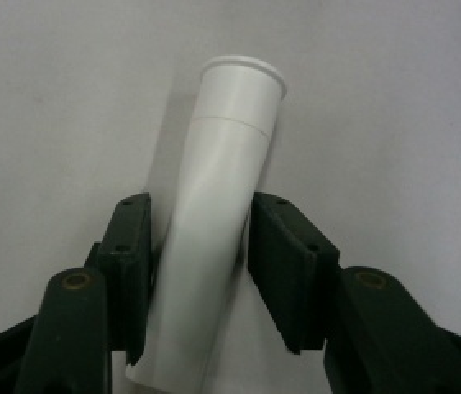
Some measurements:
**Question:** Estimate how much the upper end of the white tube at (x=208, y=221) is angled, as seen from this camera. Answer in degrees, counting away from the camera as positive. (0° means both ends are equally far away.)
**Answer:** 7

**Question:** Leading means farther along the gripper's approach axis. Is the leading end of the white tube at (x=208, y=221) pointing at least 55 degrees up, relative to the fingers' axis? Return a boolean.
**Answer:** True

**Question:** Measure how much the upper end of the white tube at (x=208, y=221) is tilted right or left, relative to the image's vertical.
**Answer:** Right by 14 degrees

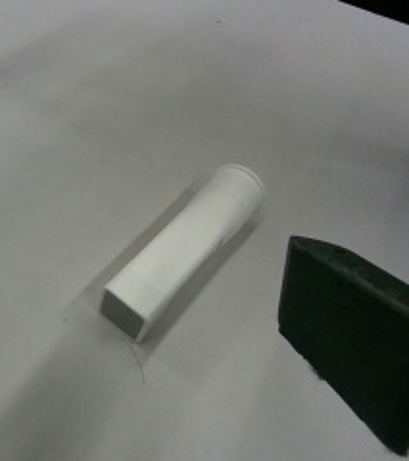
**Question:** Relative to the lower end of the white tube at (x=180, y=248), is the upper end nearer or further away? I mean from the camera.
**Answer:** Further away

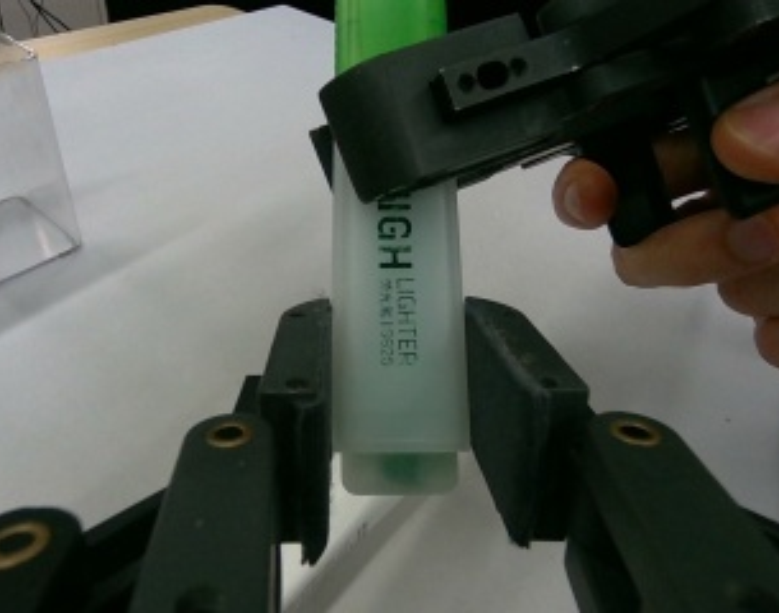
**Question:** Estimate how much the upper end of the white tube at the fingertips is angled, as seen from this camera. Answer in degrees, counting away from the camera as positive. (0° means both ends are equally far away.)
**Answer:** 5

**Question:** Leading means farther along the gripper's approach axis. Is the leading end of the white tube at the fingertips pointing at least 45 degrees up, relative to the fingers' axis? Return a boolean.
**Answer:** True

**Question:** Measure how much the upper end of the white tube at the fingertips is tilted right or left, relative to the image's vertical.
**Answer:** Right by 2 degrees

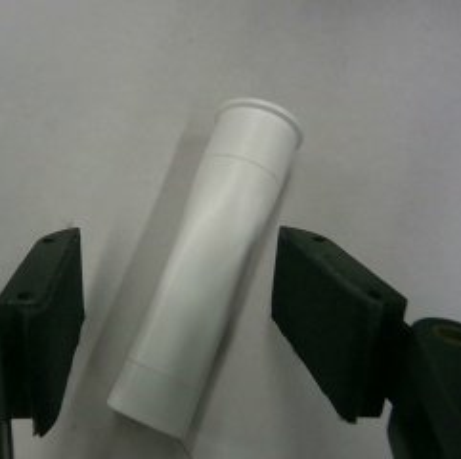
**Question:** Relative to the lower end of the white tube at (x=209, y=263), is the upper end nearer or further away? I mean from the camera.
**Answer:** Further away

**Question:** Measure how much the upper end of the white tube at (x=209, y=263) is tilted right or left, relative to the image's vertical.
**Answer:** Right by 21 degrees

